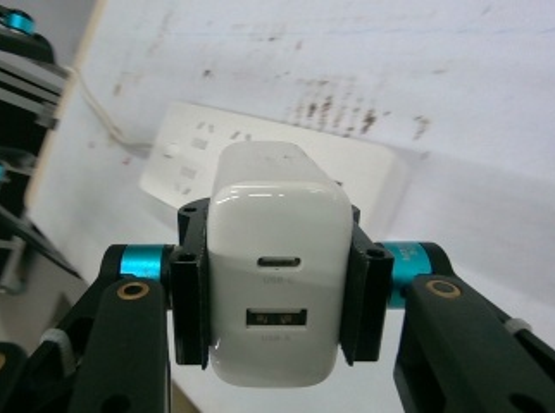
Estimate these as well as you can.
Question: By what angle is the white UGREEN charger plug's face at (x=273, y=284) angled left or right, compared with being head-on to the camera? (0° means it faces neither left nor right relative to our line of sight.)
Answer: 6 degrees right

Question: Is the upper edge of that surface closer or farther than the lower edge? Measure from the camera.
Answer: closer

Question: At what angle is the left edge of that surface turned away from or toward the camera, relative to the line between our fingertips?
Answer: 1 degree away

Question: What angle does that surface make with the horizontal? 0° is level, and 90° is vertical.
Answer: 50 degrees

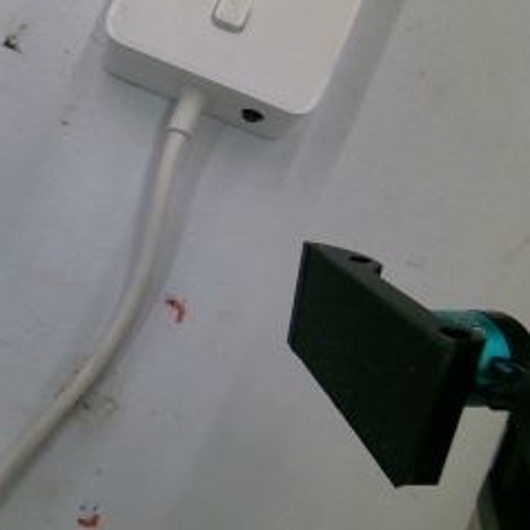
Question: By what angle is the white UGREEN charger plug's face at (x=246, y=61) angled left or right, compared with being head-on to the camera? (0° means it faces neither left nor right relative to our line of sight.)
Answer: 17 degrees right

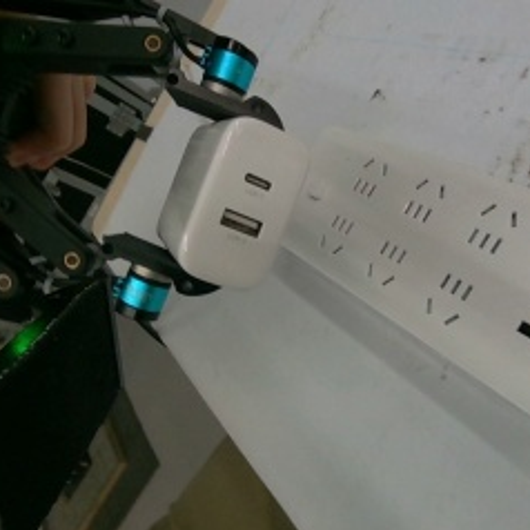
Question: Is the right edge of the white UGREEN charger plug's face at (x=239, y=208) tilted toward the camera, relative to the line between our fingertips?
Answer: no

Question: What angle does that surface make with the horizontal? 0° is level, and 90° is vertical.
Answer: 70 degrees

